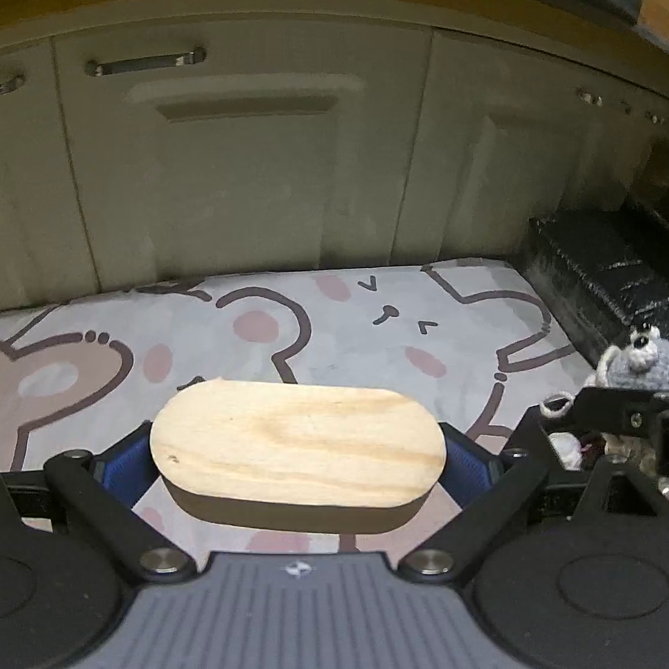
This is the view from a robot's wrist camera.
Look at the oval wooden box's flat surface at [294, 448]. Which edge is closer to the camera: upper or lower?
The lower edge.
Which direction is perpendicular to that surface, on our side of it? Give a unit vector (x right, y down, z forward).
(0.05, -0.67, -0.74)
